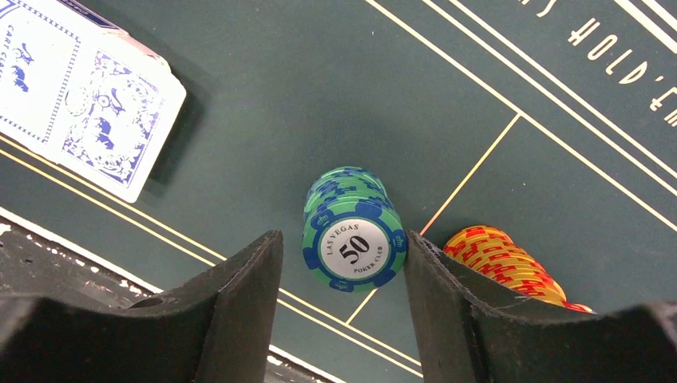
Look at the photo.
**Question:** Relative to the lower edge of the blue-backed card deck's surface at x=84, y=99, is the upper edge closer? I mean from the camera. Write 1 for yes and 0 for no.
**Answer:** 1

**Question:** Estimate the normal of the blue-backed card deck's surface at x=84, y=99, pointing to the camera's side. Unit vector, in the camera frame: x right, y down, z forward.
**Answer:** x=-0.05, y=0.35, z=-0.94

